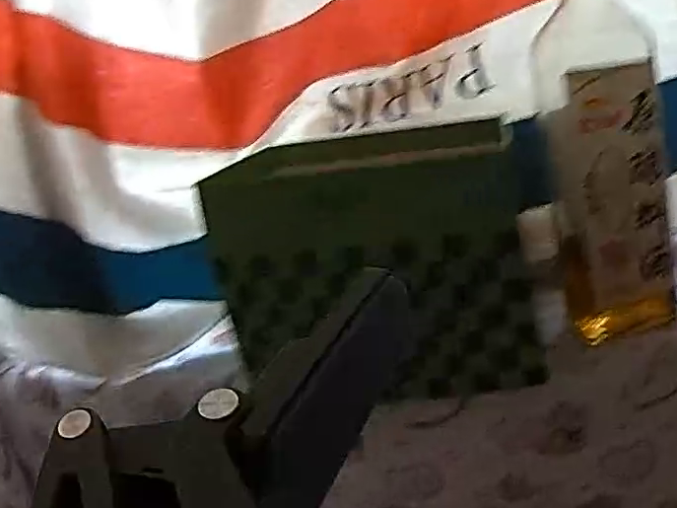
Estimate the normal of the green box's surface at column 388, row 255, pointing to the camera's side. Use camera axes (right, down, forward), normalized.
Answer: [-0.24, 0.34, -0.91]
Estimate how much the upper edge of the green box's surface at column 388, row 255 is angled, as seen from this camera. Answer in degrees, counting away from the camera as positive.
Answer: -20
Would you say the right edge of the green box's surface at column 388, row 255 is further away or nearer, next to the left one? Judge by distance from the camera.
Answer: Nearer.
